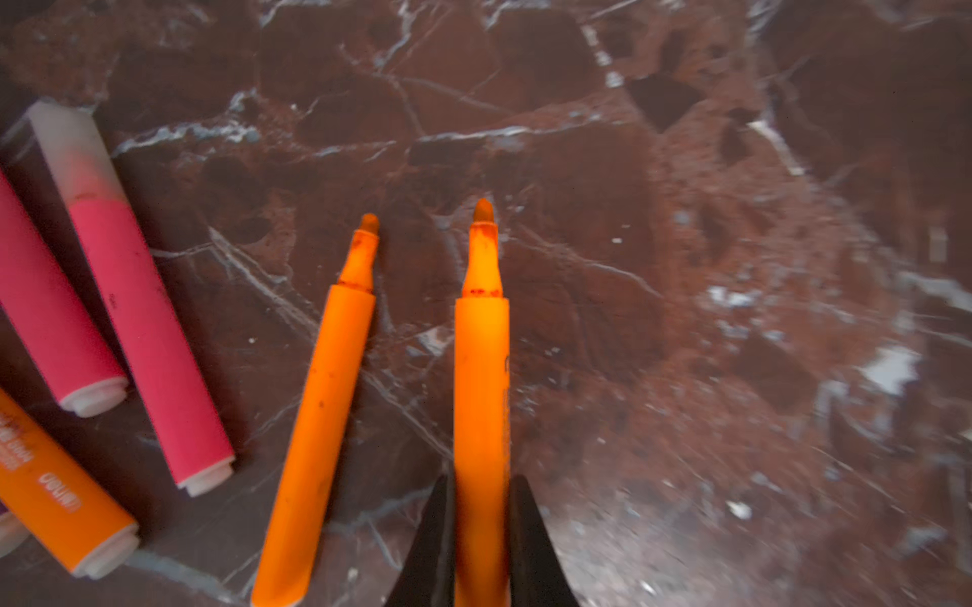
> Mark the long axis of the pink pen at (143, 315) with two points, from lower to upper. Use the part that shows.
(207, 490) and (65, 103)
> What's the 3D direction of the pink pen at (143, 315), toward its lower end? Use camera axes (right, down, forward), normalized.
x=0.45, y=0.89, z=-0.10
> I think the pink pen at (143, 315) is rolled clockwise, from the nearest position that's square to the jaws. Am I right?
No
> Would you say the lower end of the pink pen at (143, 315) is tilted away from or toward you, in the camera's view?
Toward
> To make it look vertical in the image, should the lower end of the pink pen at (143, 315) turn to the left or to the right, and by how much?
Turn it 20 deg left
